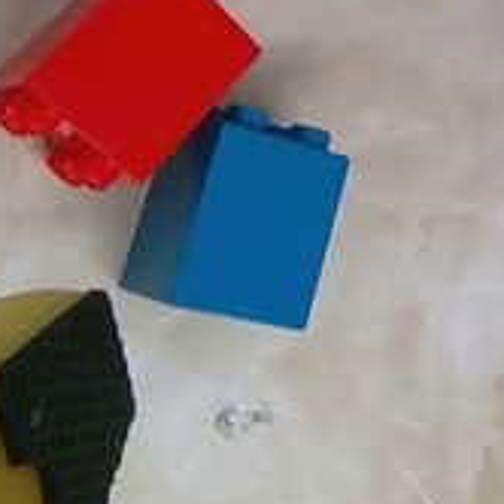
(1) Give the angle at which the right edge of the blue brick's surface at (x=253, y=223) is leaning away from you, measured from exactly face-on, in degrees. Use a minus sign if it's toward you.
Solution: 24
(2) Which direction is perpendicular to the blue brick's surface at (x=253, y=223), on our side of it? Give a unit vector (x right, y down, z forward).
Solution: [0.40, 0.10, -0.91]
